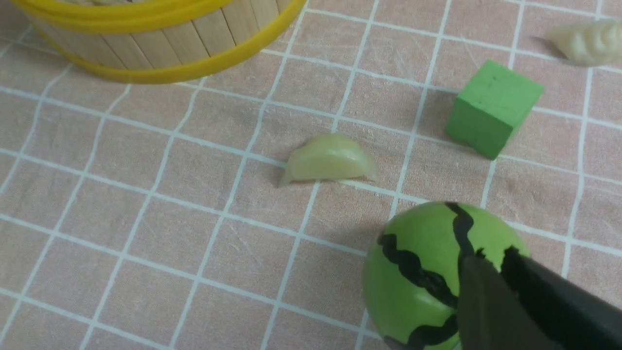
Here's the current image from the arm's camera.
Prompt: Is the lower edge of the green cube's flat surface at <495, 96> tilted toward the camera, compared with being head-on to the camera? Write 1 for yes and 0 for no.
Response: 1

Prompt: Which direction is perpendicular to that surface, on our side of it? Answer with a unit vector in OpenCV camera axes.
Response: [-0.04, -0.48, -0.87]

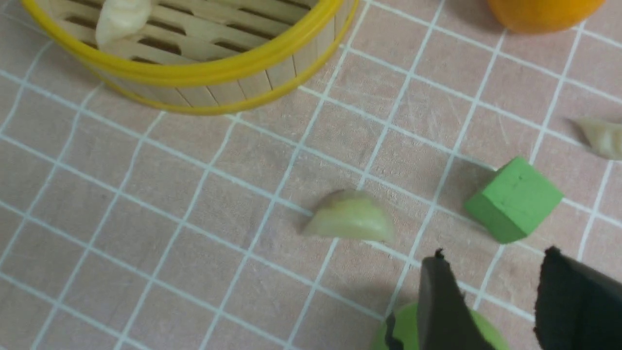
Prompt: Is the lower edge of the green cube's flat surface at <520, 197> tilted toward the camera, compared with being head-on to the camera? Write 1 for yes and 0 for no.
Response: 1

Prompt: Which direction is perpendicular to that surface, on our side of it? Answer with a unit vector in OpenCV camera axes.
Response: [0.02, -0.29, -0.96]

